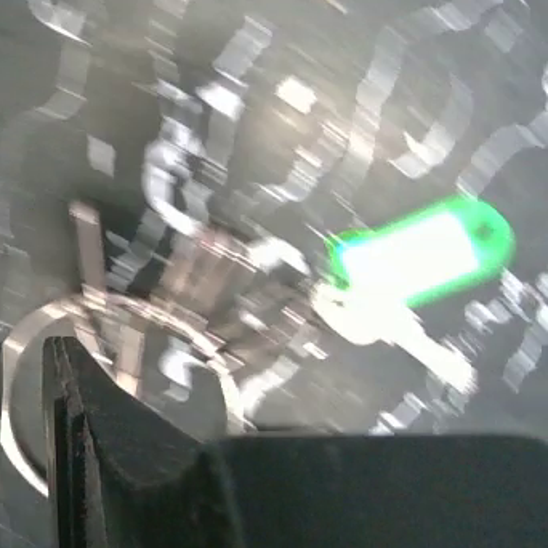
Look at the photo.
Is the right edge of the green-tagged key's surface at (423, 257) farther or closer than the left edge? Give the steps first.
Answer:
Normal (right, down, forward): x=0.13, y=0.26, z=-0.96
Result: farther
